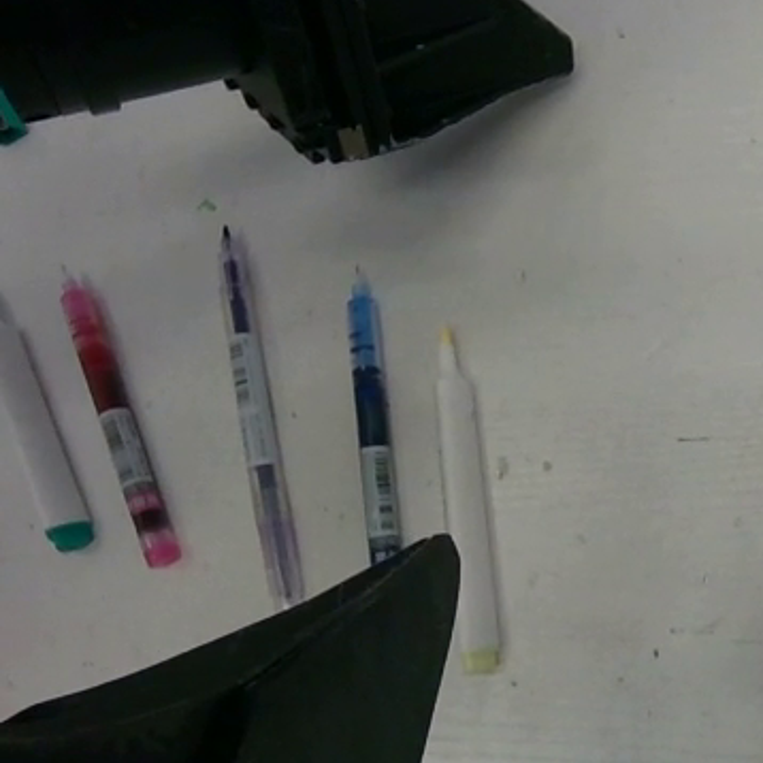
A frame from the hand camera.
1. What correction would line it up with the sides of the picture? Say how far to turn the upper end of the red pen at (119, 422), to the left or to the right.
turn it 18° right
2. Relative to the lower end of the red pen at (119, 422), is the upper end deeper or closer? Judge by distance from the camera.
deeper
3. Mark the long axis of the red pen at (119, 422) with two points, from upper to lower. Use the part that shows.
(69, 271) and (166, 566)
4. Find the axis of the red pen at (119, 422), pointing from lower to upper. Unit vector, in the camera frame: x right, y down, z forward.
x=-0.33, y=-0.83, z=0.44
